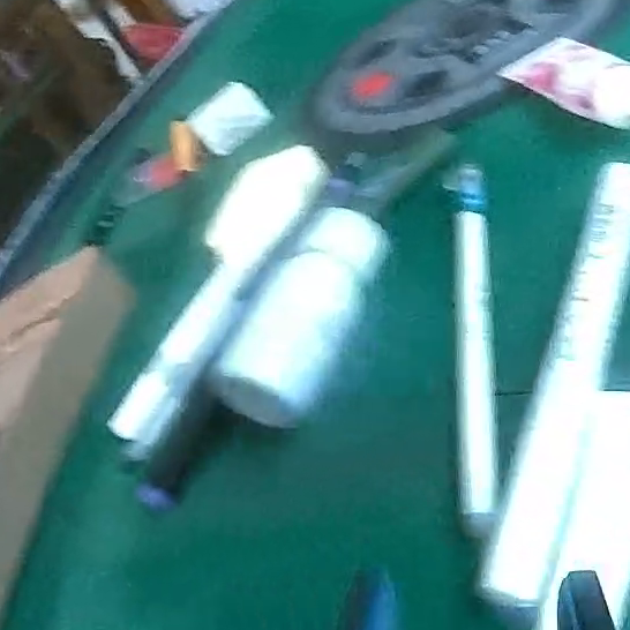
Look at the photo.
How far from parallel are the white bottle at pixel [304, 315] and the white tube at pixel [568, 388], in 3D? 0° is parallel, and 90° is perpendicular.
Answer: 3°
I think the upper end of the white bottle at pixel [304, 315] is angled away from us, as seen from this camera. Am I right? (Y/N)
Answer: Y
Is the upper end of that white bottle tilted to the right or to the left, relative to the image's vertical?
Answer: to the right
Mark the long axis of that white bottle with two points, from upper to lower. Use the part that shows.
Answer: [359, 211] and [252, 421]
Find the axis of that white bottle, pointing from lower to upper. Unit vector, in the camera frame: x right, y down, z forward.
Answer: x=0.39, y=-0.77, z=0.51
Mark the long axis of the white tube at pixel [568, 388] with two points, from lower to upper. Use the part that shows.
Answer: [503, 612] and [627, 164]
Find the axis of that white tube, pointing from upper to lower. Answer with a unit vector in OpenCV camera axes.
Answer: x=-0.40, y=0.80, z=-0.46
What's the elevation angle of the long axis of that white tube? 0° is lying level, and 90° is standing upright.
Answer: 0°
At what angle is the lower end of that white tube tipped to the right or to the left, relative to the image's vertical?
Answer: 16° to the left
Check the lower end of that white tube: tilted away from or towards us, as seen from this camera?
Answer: towards us
